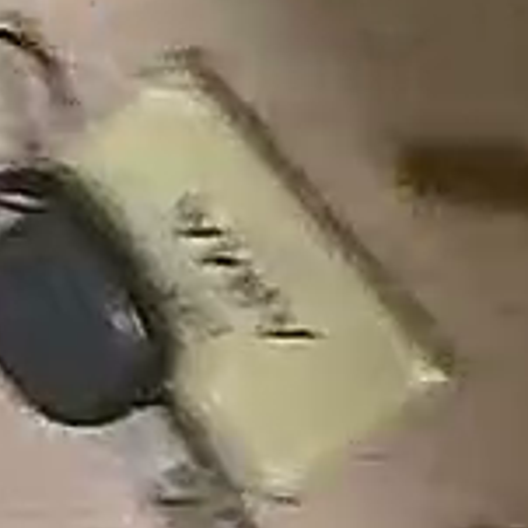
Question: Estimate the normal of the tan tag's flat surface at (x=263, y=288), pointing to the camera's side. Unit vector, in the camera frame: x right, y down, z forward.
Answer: (-0.41, 0.08, -0.91)

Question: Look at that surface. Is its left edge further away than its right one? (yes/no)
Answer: yes

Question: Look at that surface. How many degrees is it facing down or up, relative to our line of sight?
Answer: 6 deg down

